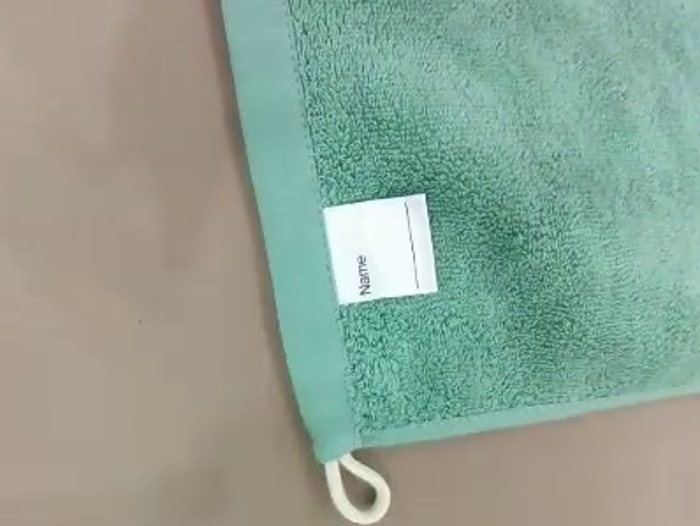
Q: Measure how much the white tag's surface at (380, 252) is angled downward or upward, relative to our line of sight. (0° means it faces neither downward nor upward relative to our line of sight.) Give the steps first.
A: Normal (right, down, forward): x=0.11, y=0.25, z=-0.96
Result: 14° down
